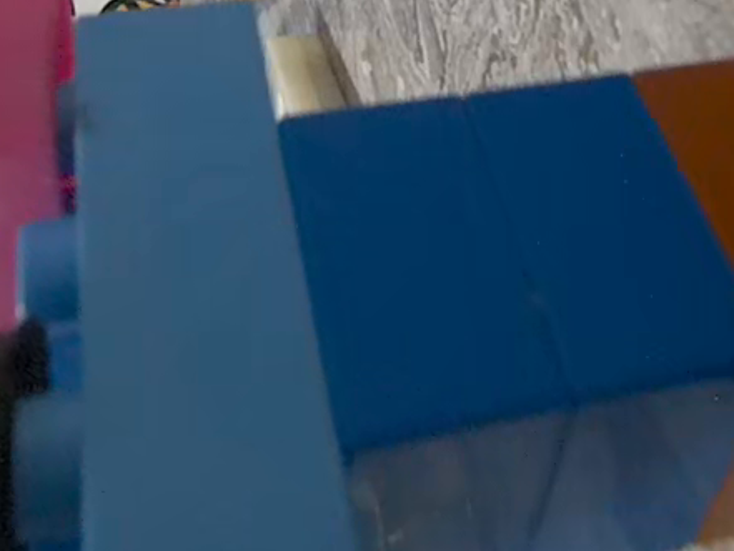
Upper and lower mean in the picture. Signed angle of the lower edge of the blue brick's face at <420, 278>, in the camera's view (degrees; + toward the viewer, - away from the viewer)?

36

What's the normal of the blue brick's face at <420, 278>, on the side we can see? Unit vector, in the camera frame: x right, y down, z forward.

[0.07, -0.59, -0.81]

